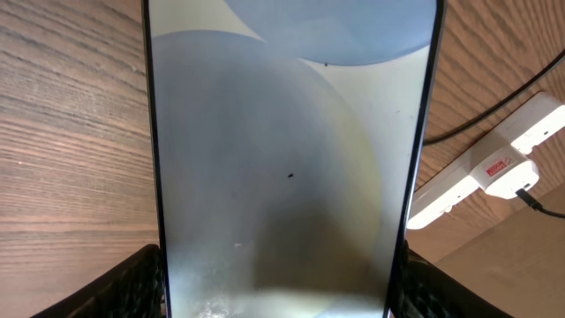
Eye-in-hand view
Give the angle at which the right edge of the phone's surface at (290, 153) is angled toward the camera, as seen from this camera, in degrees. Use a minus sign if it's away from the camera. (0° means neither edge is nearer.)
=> 3
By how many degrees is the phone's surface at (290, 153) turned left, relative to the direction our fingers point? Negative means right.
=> 4
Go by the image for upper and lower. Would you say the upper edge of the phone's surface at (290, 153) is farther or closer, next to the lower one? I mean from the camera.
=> closer
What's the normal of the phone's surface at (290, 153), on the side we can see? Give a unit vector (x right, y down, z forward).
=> (-0.07, 0.27, -0.96)
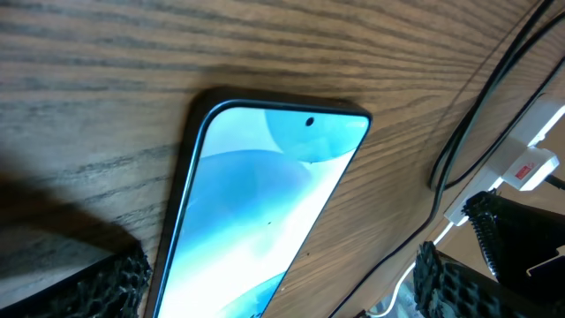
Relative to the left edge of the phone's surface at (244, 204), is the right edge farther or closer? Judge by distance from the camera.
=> farther
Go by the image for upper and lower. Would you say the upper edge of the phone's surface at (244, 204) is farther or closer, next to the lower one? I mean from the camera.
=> closer
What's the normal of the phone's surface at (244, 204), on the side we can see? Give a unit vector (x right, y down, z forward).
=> (0.55, 0.58, -0.60)
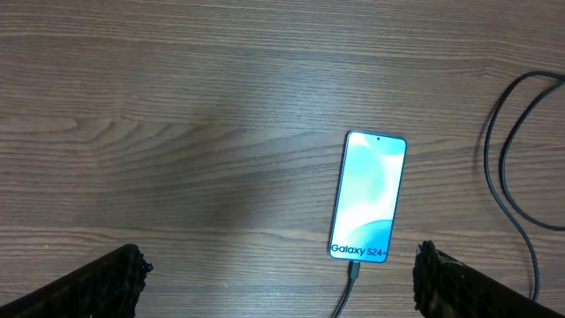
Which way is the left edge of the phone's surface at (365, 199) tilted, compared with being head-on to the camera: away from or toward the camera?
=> toward
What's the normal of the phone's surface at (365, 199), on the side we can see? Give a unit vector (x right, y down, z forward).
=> (0.07, 0.09, -0.99)
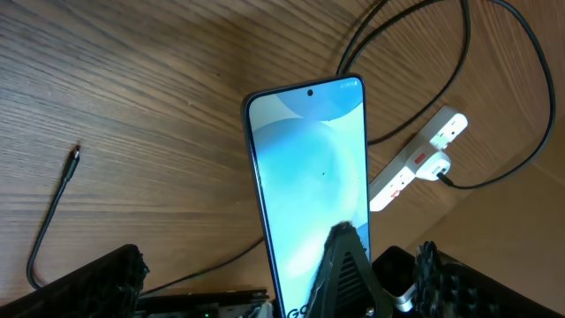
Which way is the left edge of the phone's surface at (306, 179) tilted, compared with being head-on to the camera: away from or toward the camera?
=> toward
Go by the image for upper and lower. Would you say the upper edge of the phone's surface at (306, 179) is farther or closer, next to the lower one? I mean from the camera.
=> closer
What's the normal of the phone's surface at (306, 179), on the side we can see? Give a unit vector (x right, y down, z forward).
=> (0.44, 0.26, -0.86)
